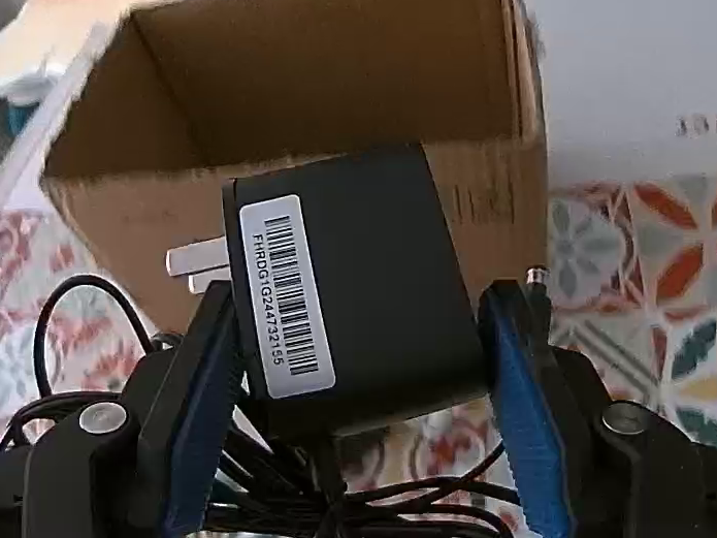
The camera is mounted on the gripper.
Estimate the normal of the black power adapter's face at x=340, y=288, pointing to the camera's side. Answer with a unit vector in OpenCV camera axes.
(-0.12, -0.42, -0.90)
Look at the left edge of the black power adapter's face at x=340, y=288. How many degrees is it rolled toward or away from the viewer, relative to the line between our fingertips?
away from the viewer by 7°
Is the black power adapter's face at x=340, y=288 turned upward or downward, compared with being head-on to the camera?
upward
